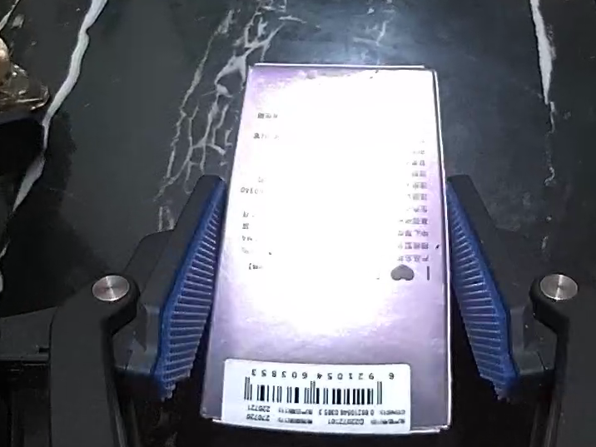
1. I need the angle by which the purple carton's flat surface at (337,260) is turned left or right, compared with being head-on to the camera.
left by 1 degree
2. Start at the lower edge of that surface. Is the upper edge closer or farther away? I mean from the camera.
farther away
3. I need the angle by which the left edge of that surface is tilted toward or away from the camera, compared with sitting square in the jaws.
away by 1 degree
